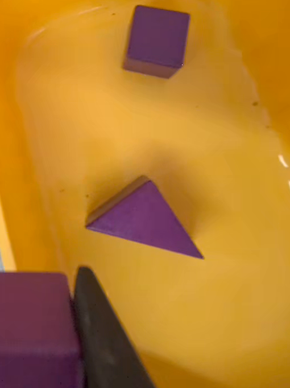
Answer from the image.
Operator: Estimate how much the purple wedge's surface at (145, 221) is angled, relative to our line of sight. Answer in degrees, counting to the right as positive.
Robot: 7
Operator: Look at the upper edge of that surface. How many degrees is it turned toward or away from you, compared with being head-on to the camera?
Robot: Toward by 9°.
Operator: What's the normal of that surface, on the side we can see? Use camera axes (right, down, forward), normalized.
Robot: (0.13, 0.10, -0.99)
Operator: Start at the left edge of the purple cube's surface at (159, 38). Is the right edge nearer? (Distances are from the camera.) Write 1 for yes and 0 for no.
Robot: 0
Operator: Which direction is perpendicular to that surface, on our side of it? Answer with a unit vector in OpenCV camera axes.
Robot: (0.14, 0.09, -0.99)
